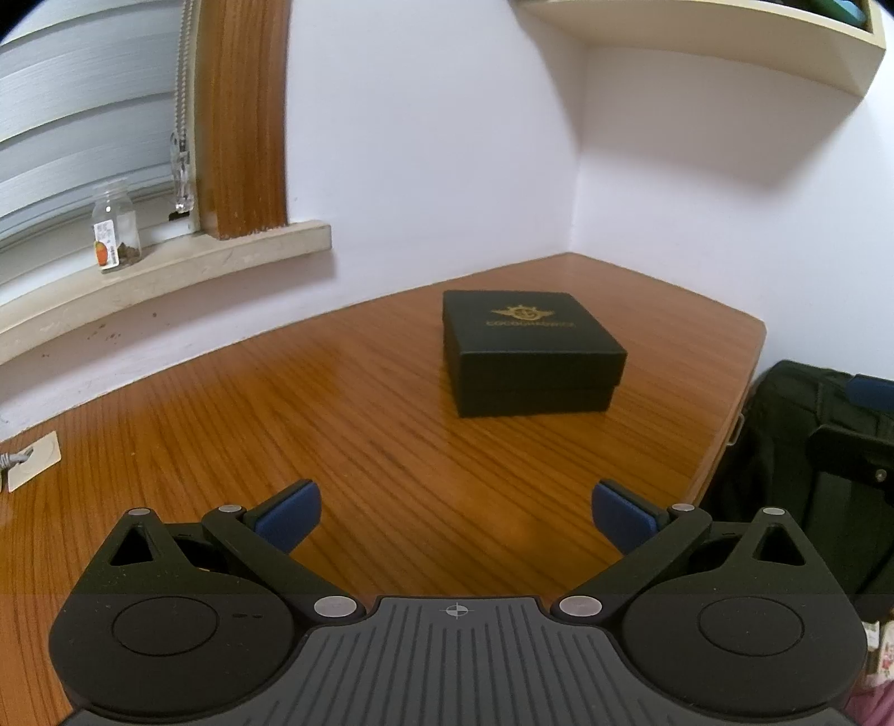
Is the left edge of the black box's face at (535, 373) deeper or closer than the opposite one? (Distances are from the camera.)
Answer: Closer
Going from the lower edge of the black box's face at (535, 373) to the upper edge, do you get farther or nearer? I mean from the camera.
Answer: Nearer
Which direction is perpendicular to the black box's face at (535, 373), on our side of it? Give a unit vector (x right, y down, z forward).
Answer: [0.09, 0.52, -0.85]
